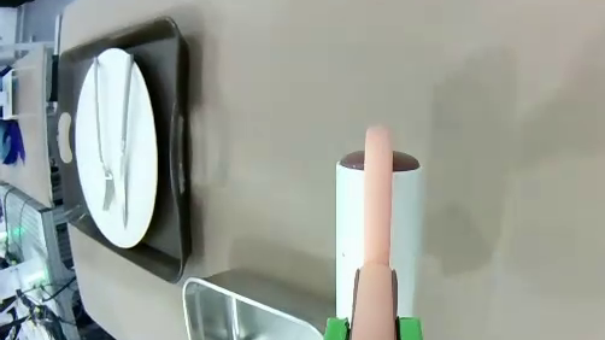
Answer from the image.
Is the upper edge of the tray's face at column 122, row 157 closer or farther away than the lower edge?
Closer
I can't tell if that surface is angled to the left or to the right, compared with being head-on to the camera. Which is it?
Left
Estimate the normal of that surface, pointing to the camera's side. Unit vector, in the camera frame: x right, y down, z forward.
(-0.66, 0.15, -0.74)
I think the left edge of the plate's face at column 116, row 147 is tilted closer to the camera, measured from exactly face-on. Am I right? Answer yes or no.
No
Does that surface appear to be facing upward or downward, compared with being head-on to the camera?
Down
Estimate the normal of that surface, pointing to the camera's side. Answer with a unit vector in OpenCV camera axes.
(-0.65, 0.15, -0.74)
